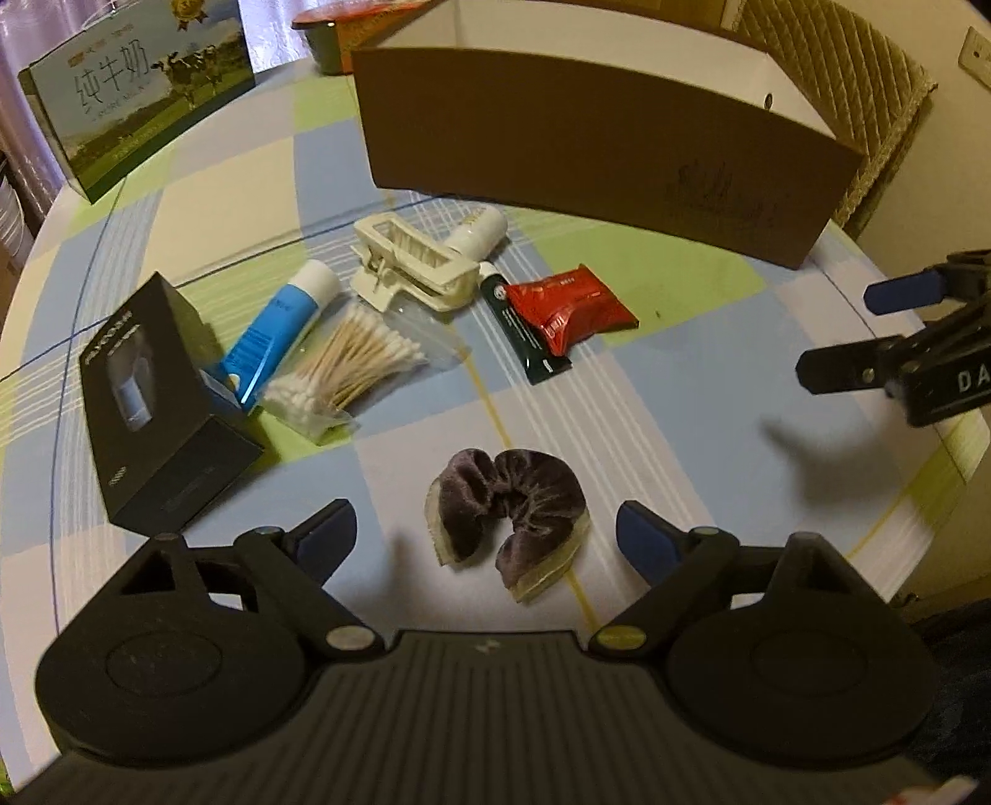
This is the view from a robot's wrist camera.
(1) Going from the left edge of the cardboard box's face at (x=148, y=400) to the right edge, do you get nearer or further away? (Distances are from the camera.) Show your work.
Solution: Normal (right, down, forward): (-0.09, -0.41, -0.91)
Result: nearer
